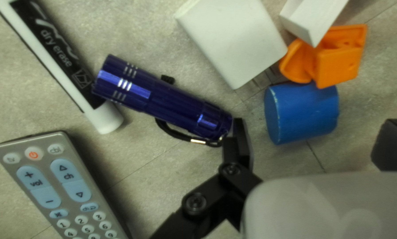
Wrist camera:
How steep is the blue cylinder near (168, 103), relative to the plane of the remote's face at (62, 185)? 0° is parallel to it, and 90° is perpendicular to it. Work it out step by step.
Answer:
Ends: right (229, 130); left (98, 72)
Axis, left to right (right, down, forward): (0.85, 0.37, 0.37)
Other normal: (0.08, 0.49, -0.87)
Result: 4 degrees.
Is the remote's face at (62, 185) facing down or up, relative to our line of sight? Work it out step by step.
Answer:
Normal (right, down, forward): (0.08, 0.49, -0.87)
Result: Down.
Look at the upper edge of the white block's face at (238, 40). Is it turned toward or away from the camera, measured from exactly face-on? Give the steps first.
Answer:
Normal (right, down, forward): (0.07, 0.56, -0.83)
Result: Toward.
